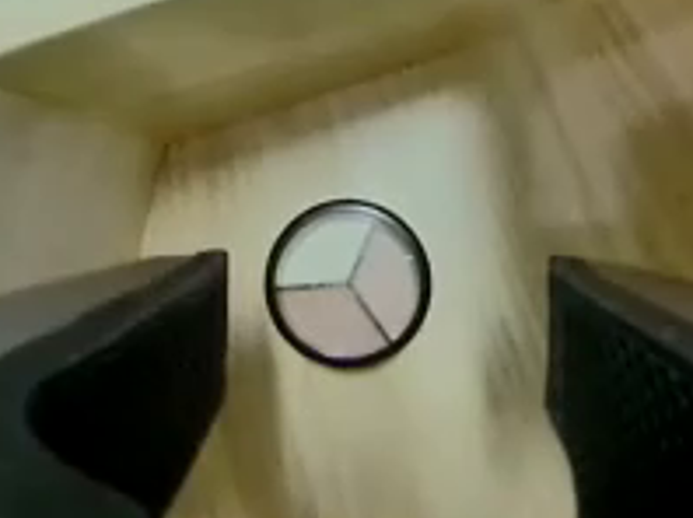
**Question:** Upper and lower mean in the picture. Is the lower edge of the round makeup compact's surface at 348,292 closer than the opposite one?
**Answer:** nope

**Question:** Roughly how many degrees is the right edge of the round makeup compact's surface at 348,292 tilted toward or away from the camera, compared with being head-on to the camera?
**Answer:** toward the camera by 6 degrees

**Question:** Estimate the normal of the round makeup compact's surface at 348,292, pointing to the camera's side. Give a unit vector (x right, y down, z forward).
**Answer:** [-0.10, 0.09, -0.99]

